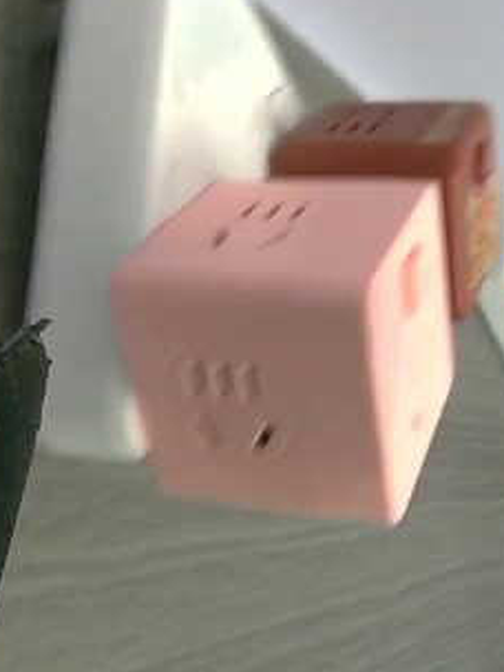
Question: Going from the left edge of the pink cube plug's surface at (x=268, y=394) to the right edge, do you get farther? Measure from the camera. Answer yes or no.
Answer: No

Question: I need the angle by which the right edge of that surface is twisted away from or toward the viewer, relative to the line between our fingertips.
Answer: Toward the viewer by 19 deg

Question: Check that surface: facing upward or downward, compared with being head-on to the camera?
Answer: Downward

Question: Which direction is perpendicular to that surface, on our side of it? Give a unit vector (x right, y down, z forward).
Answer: x=-0.38, y=0.52, z=-0.76

